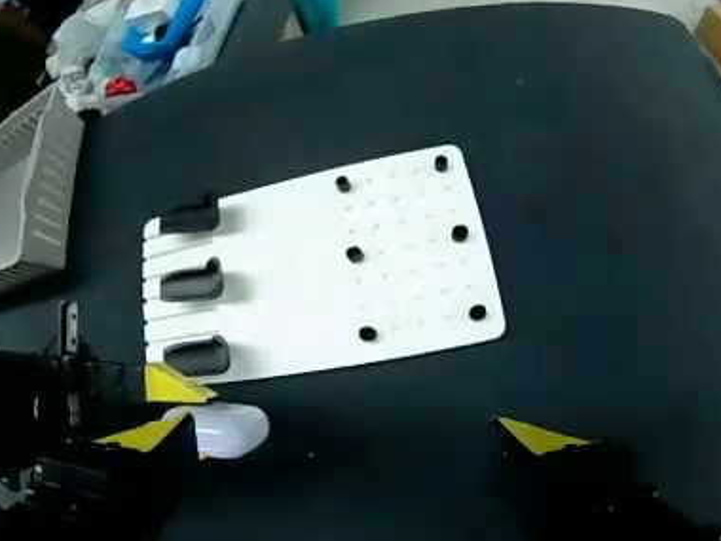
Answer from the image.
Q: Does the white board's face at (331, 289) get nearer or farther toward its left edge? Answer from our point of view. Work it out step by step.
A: Normal (right, down, forward): (-0.16, -0.22, -0.96)
Result: Farther
